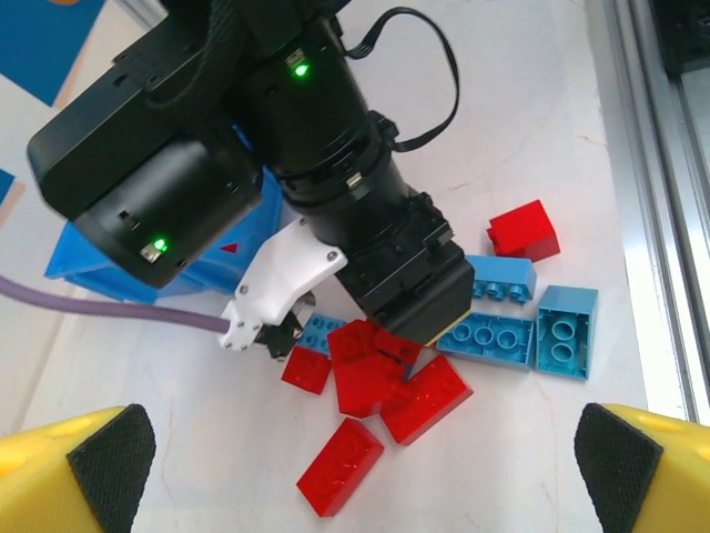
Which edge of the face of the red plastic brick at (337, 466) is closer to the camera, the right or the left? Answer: the right edge
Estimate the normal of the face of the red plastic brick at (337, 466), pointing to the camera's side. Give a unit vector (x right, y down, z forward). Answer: [-0.44, -0.39, -0.81]
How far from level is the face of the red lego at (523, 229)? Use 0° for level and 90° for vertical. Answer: 1 degree
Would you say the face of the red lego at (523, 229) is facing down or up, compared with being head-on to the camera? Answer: up
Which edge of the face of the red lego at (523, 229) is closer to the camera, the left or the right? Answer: the right edge
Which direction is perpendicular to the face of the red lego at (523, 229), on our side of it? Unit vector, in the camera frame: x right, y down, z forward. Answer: [-0.48, -0.39, -0.79]
